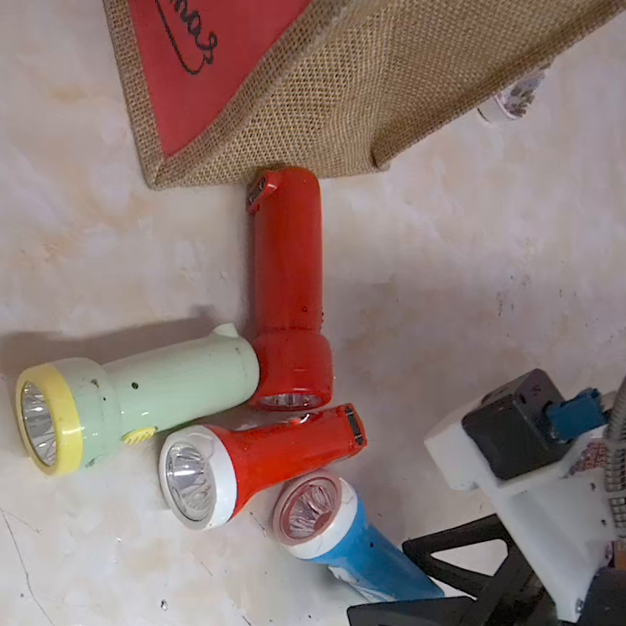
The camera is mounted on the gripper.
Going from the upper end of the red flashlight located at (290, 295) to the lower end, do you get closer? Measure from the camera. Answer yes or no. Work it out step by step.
Ends: lower (297, 410); upper (283, 167)
Axis, upper to lower (right, down, forward): x=0.10, y=0.92, z=-0.38
Result: yes
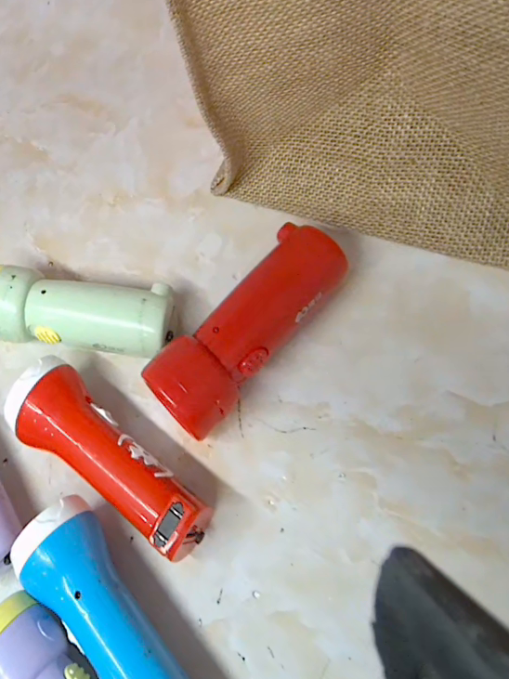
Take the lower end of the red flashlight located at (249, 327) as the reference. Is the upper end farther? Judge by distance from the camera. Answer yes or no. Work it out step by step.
Ends: upper (331, 238); lower (170, 413)
Axis, lower to upper (right, down, forward): x=0.66, y=-0.70, z=0.27
Result: yes
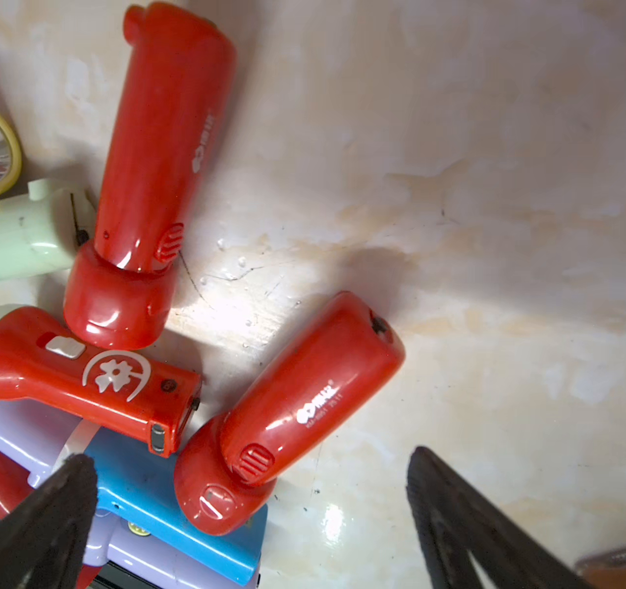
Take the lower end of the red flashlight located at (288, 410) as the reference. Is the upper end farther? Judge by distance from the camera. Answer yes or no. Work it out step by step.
Ends: upper (381, 317); lower (185, 514)
Axis, lower to upper (right, down, forward): x=0.65, y=-0.71, z=-0.26
Result: no
